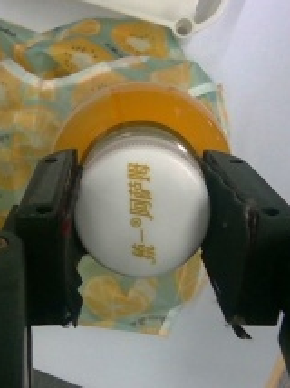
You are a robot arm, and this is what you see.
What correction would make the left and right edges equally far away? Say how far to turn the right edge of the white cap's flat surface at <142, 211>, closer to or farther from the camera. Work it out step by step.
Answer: Normal (right, down, forward): x=0.03, y=0.27, z=-0.96
Result: Turn it 1° closer to the camera
